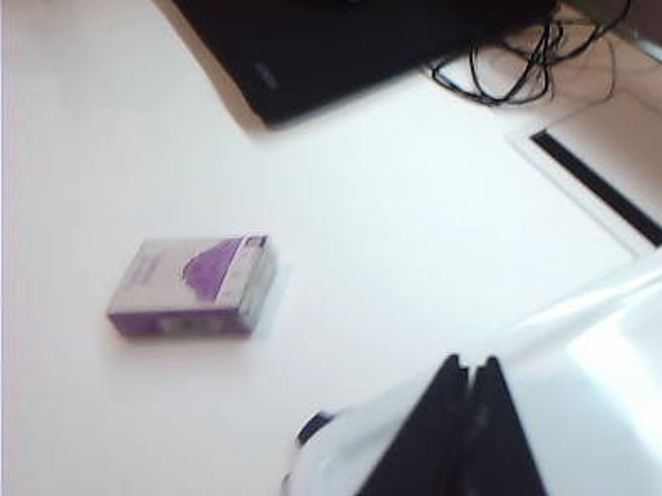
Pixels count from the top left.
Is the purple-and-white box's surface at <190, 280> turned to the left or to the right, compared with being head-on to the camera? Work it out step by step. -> Normal (right, down, forward): (-0.23, -0.67, -0.71)
Result: To the left
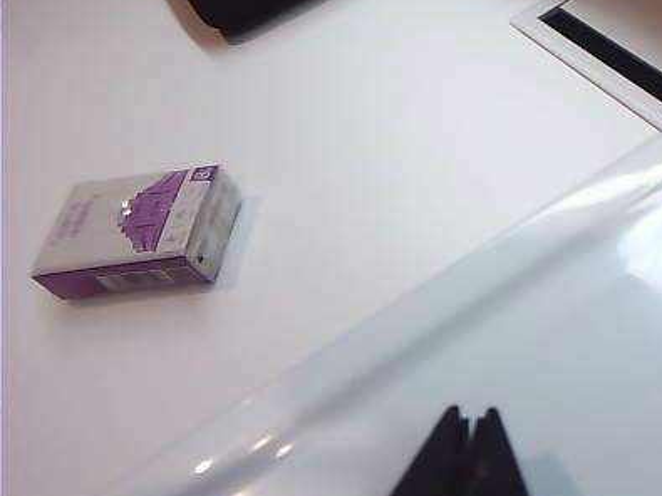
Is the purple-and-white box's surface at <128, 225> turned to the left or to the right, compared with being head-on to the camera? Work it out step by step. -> Normal (right, down, forward): (-0.38, -0.57, -0.73)
Result: To the left
